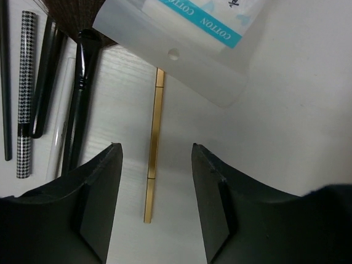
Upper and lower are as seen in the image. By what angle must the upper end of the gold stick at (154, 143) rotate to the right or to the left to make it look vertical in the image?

Turn it 5° left

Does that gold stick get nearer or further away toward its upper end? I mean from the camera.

Nearer

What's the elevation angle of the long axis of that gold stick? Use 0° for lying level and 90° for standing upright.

0°

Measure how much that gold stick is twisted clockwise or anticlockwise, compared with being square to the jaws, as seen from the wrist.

7° clockwise

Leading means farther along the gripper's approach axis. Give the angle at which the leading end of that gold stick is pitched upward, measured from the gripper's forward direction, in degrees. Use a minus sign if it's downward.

50

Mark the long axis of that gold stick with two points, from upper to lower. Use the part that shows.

(161, 68) and (147, 223)

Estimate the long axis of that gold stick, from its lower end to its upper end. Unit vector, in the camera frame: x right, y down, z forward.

x=0.11, y=-0.97, z=-0.22

